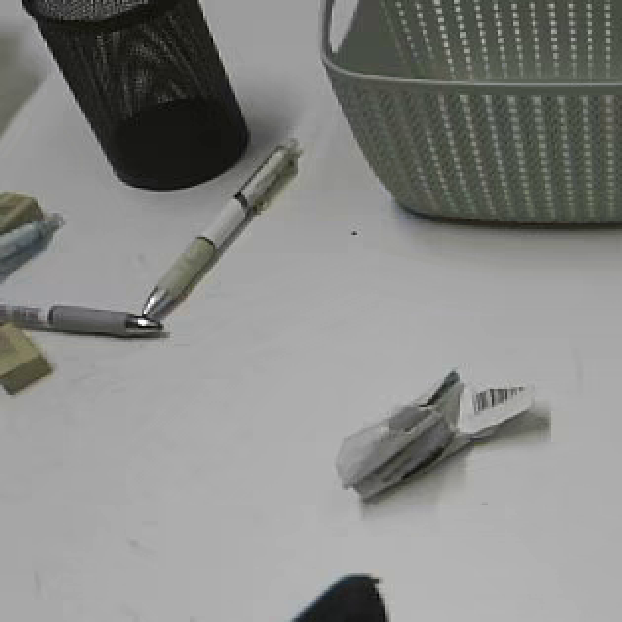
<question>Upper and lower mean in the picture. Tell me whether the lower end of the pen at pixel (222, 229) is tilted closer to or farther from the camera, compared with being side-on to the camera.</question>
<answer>closer to the camera</answer>
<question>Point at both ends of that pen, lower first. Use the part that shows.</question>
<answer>(146, 316) and (297, 143)</answer>
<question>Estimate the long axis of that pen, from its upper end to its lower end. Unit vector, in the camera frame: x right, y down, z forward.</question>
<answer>(-0.48, 0.68, -0.54)</answer>
